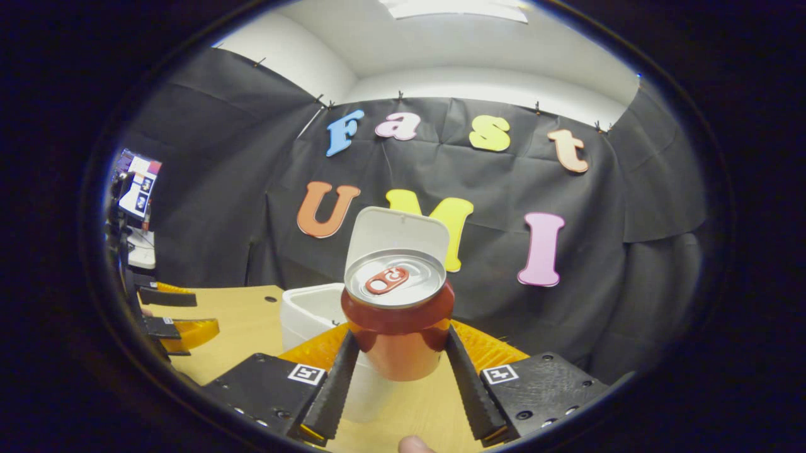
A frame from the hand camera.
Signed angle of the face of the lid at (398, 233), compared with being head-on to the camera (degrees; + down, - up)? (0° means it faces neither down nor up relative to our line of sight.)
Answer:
4
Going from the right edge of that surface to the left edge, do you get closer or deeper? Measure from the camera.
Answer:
Deeper
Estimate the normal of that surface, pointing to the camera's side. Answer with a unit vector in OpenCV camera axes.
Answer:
x=-0.29, y=0.02, z=-0.96
